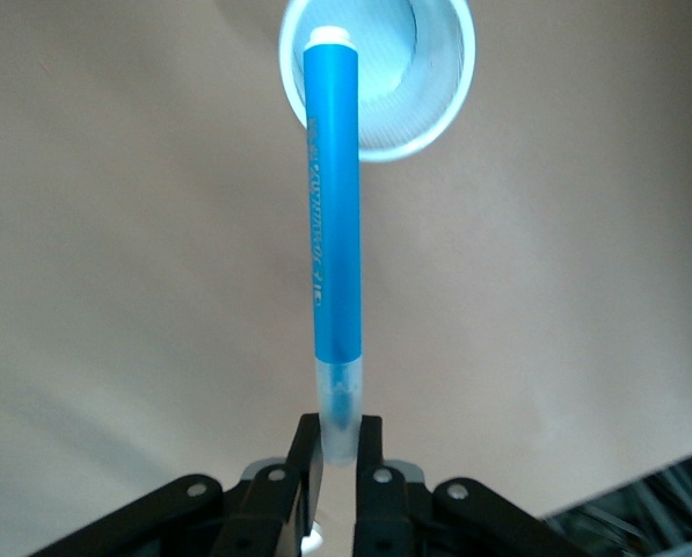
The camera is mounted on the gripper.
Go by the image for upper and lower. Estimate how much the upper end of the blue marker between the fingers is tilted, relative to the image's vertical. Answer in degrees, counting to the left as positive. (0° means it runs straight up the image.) 2
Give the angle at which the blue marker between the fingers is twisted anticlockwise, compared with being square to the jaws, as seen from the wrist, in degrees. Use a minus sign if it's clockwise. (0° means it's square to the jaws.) 0
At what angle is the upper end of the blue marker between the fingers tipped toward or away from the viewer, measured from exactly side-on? toward the viewer by 13°
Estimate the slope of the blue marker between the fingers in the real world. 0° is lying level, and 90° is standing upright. 20°
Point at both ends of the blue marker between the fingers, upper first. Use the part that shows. [331, 27] and [344, 464]
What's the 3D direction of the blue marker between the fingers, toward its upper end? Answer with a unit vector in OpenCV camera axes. [-0.03, -0.97, -0.25]
